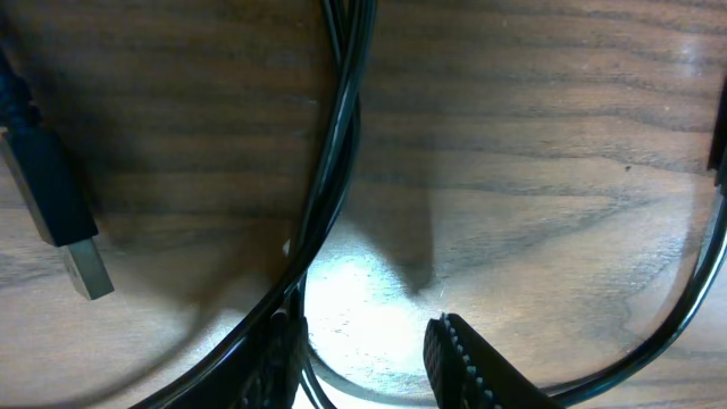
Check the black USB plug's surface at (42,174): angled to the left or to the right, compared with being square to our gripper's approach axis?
right
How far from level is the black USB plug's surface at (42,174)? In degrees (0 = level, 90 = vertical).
33 deg
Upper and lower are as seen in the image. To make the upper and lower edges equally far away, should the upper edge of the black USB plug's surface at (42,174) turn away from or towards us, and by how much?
turn it away from us by 6 deg
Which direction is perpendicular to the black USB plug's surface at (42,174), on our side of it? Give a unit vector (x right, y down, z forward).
(0.68, 0.16, -0.72)
